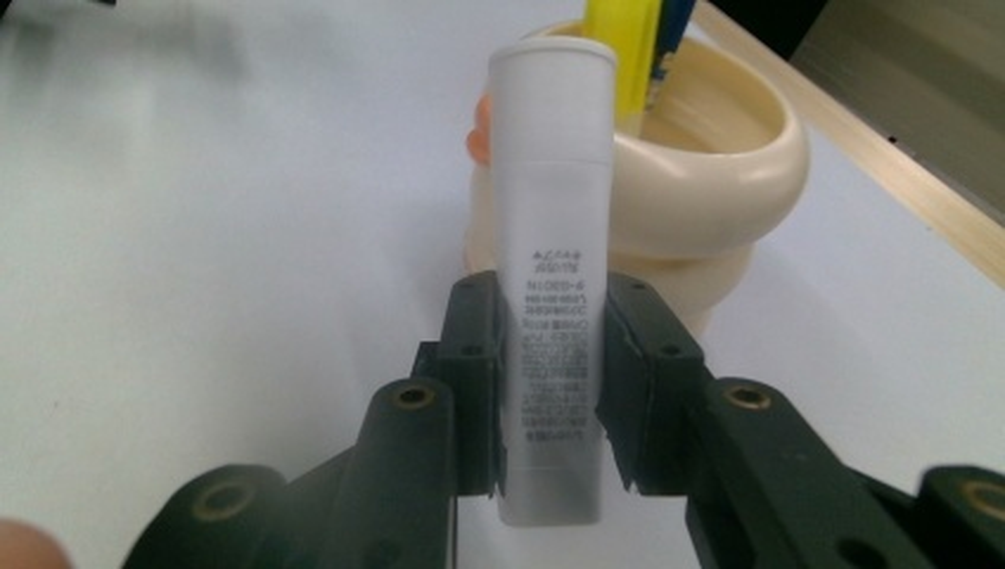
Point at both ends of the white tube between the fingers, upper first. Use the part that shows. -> (557, 36) and (544, 527)
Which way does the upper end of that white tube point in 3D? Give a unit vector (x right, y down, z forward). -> (0.02, -1.00, -0.04)
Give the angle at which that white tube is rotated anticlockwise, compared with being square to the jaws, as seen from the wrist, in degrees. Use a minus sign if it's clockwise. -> -1
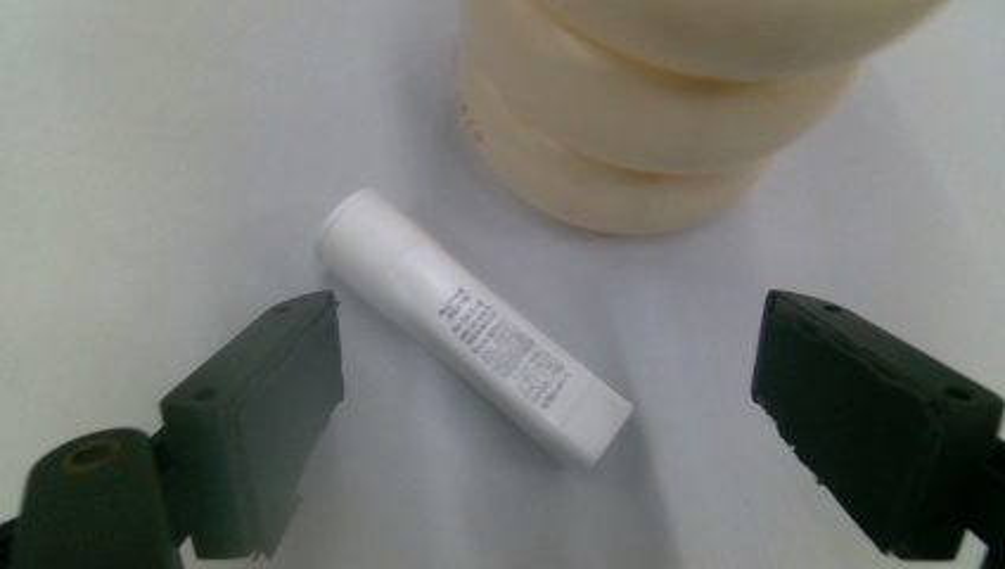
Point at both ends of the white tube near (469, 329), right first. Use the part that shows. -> (608, 446) and (332, 212)
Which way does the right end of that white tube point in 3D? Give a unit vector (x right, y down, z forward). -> (0.76, 0.63, -0.13)
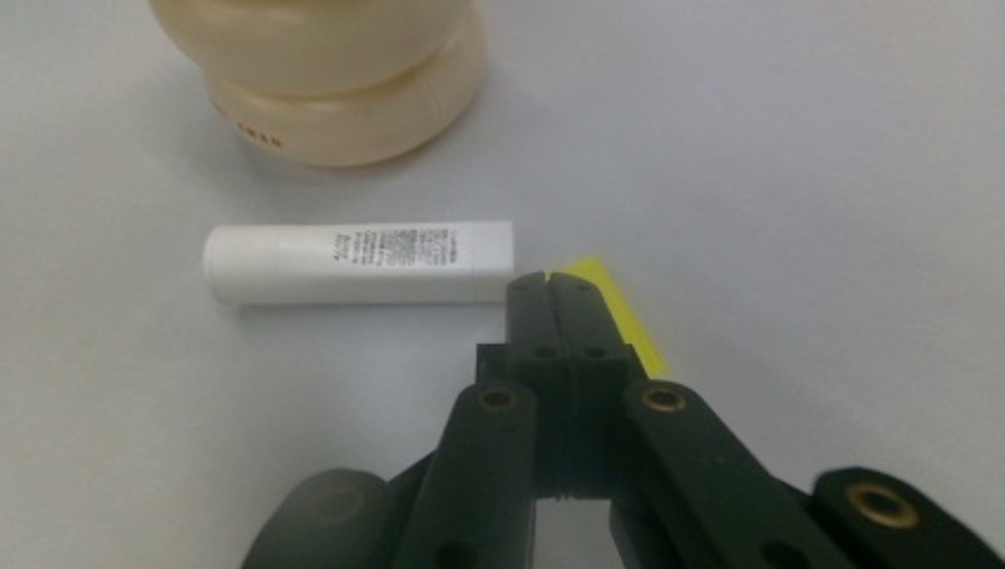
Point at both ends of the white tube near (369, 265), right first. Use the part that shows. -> (512, 261) and (204, 269)
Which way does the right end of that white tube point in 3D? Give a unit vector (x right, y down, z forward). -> (1.00, -0.02, 0.02)
